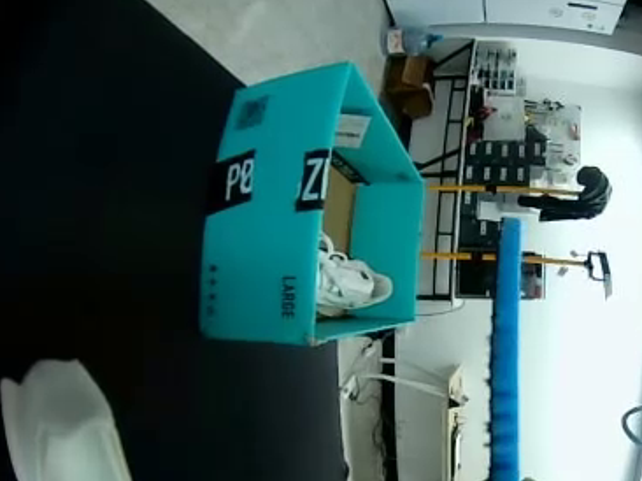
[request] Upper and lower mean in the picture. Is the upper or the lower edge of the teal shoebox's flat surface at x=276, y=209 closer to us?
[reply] lower
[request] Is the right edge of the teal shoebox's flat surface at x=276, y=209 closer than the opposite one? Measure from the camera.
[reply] yes
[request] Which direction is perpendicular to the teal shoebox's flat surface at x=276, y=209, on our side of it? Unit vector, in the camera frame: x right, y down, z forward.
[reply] [-0.48, -0.15, -0.87]
